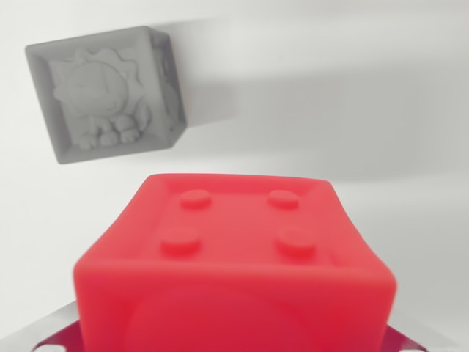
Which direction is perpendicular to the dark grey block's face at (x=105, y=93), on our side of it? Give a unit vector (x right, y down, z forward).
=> (-0.05, 0.25, -0.97)
